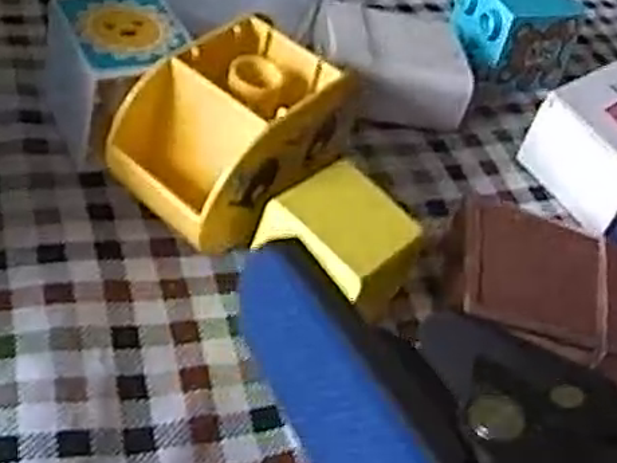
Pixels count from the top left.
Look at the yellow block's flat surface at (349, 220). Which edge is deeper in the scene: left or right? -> The right edge
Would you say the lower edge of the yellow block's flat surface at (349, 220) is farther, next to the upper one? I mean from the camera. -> No
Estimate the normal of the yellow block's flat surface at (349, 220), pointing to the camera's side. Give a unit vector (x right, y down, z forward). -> [0.28, -0.66, -0.70]
